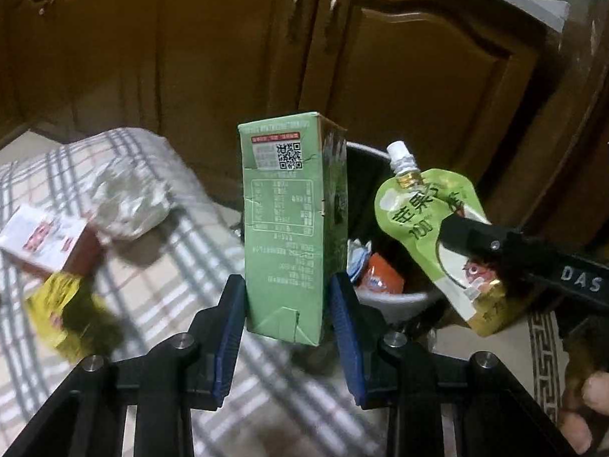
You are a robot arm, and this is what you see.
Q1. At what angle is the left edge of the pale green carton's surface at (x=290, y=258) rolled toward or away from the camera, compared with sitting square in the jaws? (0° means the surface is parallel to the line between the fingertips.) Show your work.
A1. Normal (right, down, forward): (-0.33, 0.07, -0.94)
Line between the fingertips: (1.00, 0.00, 0.07)
Result: Away from the camera by 24°.

